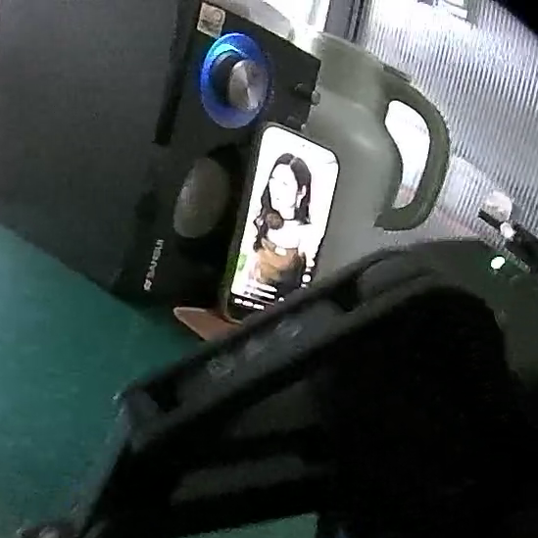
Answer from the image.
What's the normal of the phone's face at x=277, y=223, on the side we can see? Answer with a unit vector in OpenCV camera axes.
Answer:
x=0.58, y=0.31, z=-0.75
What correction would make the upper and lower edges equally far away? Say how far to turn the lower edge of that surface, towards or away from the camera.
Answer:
Turn it 19 degrees towards the camera
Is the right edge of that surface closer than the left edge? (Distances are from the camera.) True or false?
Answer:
False
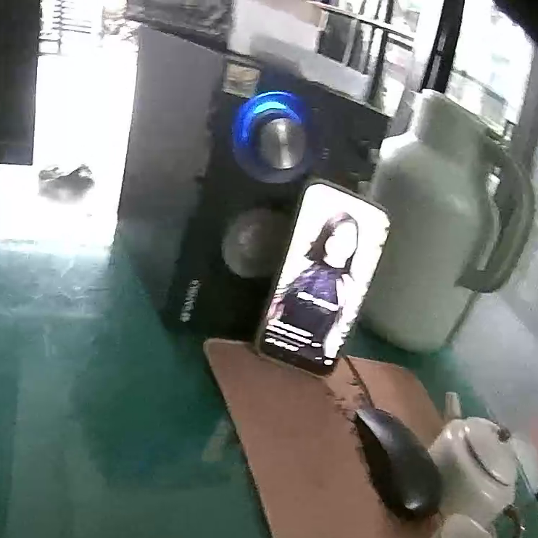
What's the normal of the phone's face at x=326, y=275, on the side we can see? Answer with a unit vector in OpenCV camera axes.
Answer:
x=0.17, y=0.39, z=-0.90
